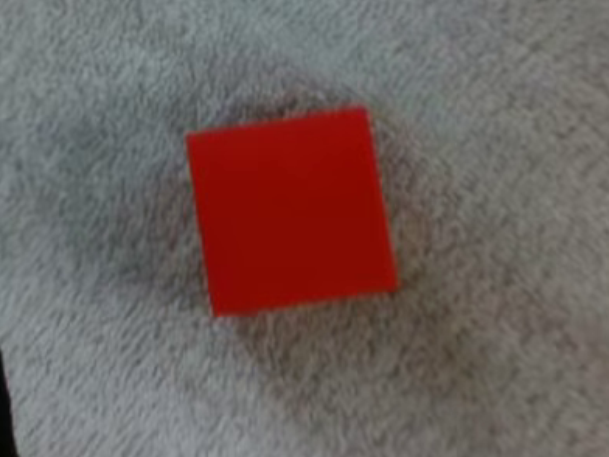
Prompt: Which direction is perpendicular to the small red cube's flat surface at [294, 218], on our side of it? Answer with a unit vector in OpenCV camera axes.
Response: (0.03, -0.09, -1.00)

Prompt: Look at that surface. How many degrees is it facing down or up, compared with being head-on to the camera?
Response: up by 5°

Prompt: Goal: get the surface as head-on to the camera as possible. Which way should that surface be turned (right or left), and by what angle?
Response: turn it left by 1°

